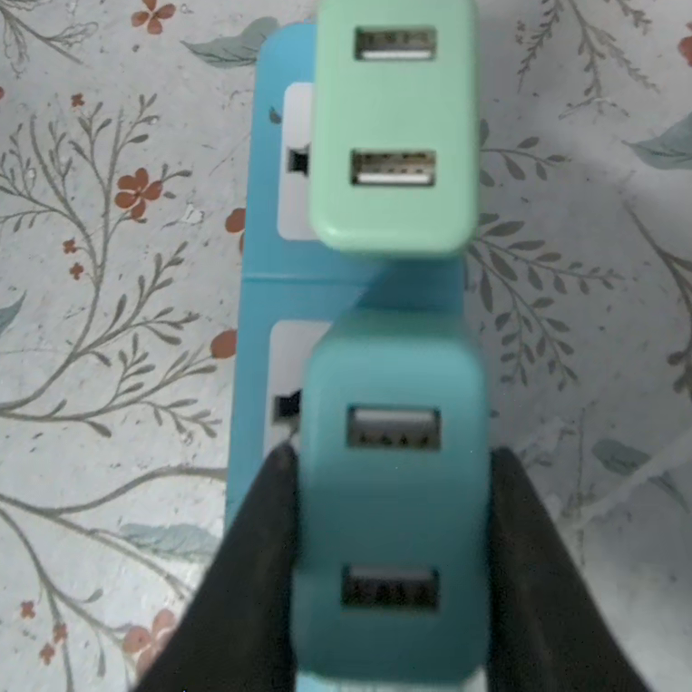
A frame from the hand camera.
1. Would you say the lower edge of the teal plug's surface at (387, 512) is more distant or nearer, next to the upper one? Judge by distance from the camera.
More distant
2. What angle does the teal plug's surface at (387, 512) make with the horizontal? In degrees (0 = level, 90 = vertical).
4 degrees
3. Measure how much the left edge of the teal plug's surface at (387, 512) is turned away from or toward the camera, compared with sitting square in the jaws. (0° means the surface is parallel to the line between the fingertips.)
Away by 3 degrees
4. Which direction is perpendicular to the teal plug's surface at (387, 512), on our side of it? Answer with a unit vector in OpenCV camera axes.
(-0.13, 0.17, -0.98)
